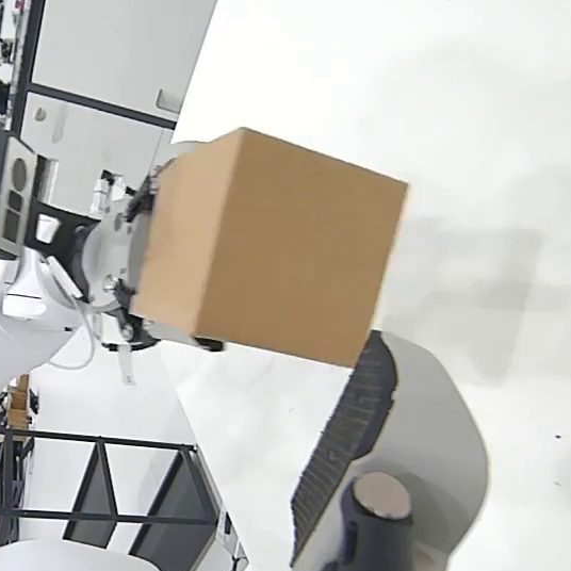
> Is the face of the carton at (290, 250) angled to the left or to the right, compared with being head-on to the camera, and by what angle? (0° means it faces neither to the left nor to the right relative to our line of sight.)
right by 22 deg
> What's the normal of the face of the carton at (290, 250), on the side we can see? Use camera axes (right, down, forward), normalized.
(0.36, 0.09, -0.93)
